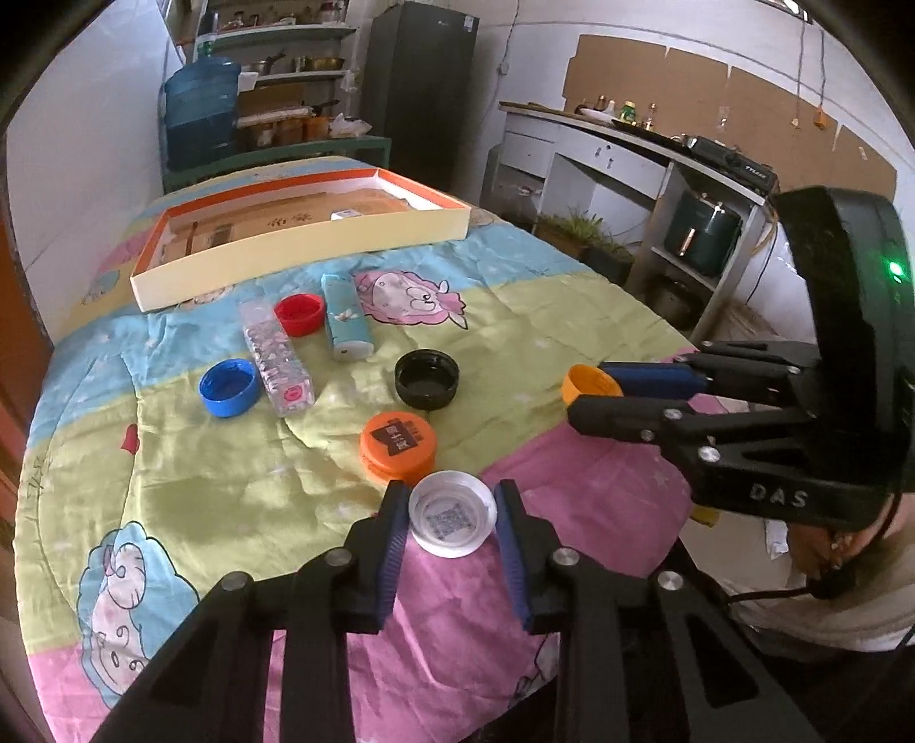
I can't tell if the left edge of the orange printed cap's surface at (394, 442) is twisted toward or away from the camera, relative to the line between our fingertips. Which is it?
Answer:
Toward the camera.
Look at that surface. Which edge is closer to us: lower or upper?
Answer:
The lower edge.
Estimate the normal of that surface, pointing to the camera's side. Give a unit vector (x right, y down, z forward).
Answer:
x=0.17, y=-0.73, z=-0.66
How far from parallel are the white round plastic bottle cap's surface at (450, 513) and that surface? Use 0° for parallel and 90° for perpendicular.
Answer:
22°.
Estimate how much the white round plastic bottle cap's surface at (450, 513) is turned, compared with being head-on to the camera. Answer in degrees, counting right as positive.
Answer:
3
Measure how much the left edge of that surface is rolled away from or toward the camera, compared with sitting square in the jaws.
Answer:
Toward the camera by 3°.
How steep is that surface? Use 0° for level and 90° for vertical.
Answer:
22°.
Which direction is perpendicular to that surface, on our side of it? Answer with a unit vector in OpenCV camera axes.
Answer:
x=0.08, y=-0.43, z=-0.90
